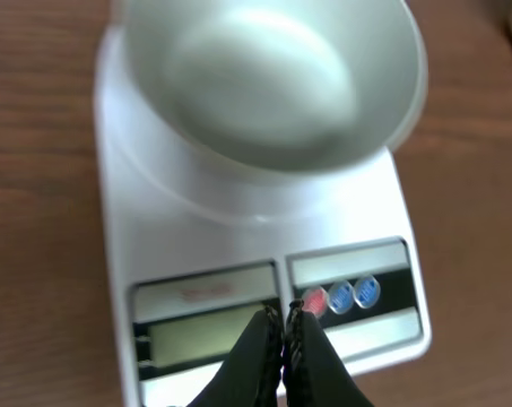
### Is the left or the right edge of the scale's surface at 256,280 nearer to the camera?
left

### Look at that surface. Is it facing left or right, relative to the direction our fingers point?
right

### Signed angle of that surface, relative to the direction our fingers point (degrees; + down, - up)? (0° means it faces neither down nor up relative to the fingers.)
-36

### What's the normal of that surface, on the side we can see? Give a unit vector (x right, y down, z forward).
(0.19, -0.16, -0.97)

